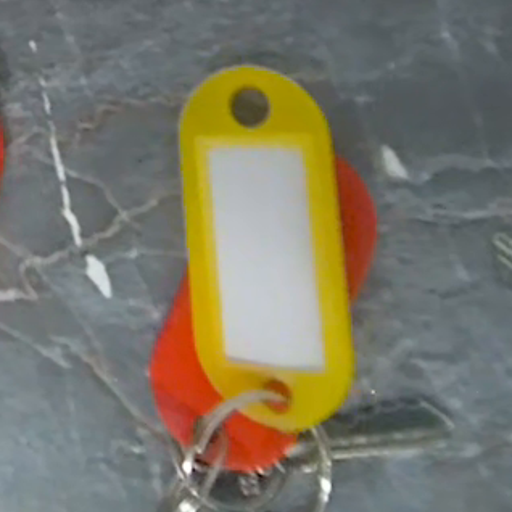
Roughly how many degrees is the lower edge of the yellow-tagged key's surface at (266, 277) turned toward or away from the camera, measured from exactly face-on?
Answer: Away from the camera by 1 degree
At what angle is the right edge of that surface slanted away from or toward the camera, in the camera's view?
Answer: Toward the camera by 9 degrees
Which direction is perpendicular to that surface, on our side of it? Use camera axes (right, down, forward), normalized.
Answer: [-0.16, 0.01, -0.99]
